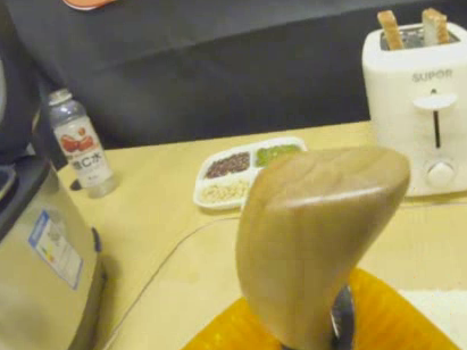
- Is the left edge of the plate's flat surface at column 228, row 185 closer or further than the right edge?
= Further.
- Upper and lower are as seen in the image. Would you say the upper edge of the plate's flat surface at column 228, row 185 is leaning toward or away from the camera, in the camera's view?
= Away.
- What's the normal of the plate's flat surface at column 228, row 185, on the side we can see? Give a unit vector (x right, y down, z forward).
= [-0.31, -0.82, -0.47]
